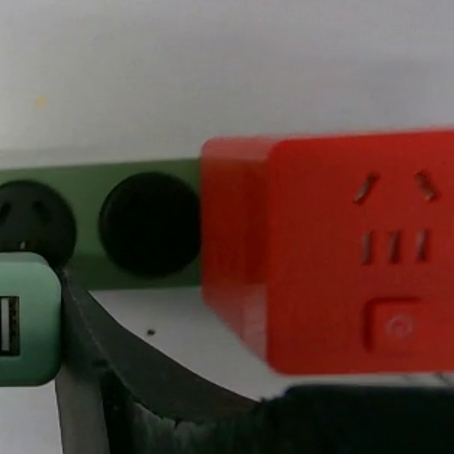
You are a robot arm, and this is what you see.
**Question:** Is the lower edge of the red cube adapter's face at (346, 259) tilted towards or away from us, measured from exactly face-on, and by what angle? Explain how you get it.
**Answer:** Normal (right, down, forward): (0.26, 0.03, -0.96)
Result: Away by 5 degrees

